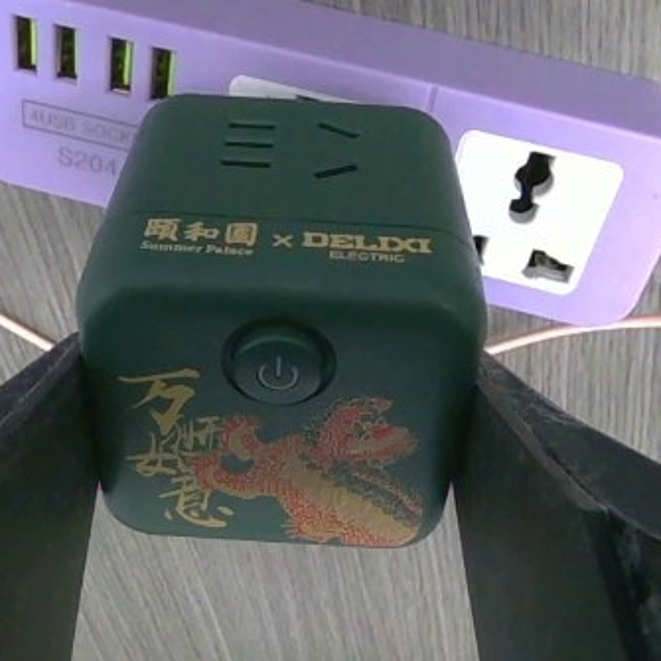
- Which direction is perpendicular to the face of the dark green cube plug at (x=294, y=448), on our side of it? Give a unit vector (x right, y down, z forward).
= x=-0.01, y=0.60, z=-0.80
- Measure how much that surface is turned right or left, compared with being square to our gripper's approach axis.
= left by 2°
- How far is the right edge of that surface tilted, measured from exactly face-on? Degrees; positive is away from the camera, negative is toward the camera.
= -3
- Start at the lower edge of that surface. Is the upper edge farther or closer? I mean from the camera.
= closer
